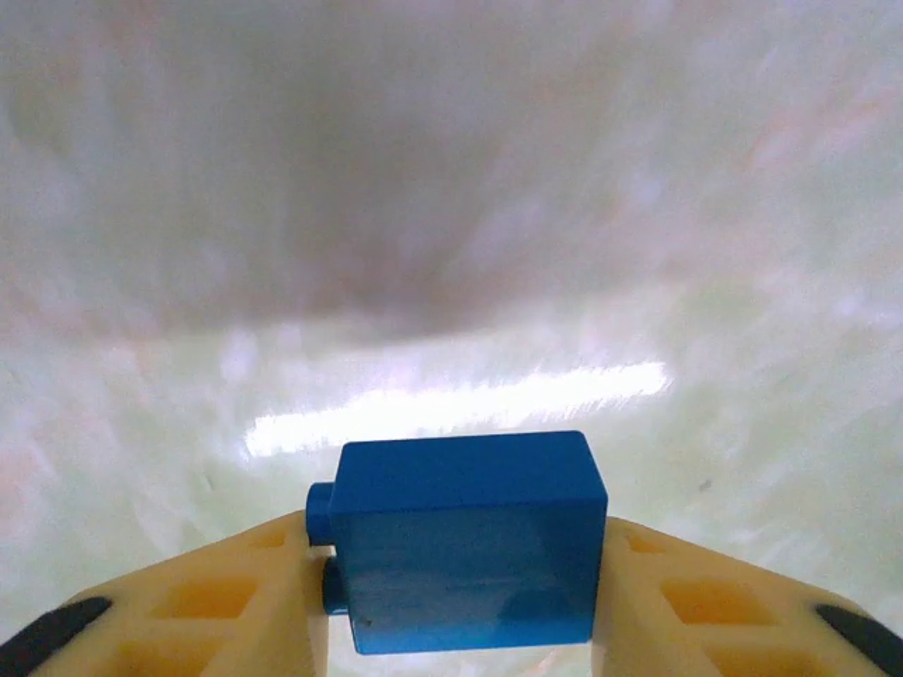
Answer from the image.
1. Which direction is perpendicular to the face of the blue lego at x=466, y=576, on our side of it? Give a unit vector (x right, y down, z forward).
[0.01, 0.40, -0.92]
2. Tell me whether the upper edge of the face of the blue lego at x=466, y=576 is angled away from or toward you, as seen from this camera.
Toward me.
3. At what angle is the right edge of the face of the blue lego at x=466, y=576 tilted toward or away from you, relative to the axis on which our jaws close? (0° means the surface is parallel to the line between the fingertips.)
2 degrees away from me.
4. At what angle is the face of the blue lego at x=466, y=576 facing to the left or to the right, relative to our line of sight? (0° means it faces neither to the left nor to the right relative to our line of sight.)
2 degrees to the right.
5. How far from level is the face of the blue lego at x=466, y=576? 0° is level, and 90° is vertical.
6 degrees.
